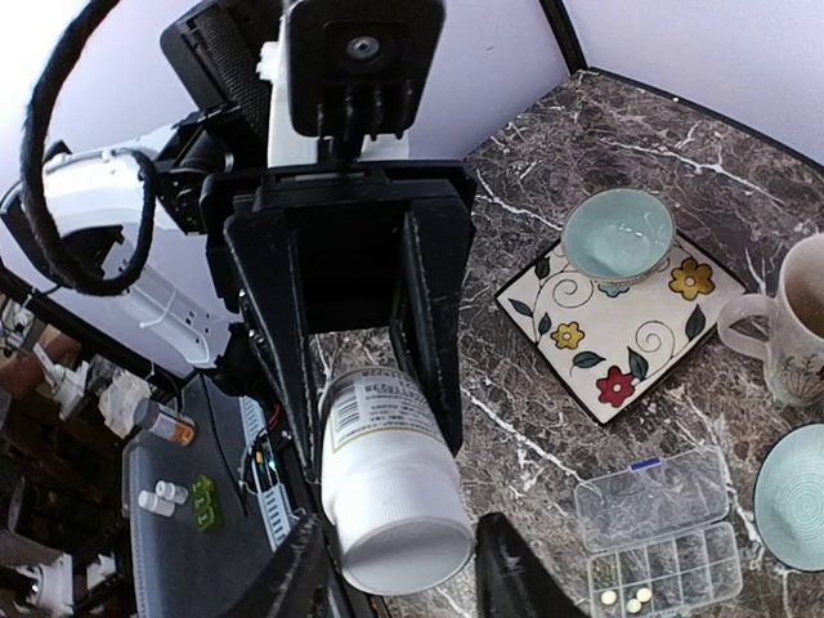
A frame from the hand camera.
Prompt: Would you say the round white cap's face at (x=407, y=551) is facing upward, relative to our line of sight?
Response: No

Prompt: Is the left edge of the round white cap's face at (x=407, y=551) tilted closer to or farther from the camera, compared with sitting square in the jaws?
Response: Closer

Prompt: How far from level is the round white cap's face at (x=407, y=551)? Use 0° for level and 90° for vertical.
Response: 67°

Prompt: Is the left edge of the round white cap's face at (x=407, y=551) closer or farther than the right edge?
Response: Closer

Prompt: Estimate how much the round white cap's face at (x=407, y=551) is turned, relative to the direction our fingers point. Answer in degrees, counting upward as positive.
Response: 6

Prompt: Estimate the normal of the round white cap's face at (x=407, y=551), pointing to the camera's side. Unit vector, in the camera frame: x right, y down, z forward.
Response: [0.18, 0.33, -0.93]

